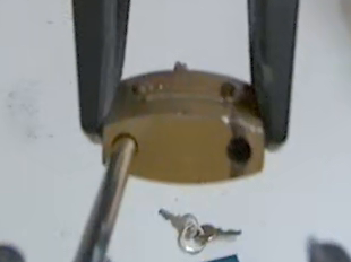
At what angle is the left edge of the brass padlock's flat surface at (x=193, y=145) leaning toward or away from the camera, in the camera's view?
0 degrees
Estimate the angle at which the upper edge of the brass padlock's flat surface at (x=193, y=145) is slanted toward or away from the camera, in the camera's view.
Toward by 38 degrees
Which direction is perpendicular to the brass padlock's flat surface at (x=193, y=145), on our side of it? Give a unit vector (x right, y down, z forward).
x=-0.02, y=0.61, z=-0.79
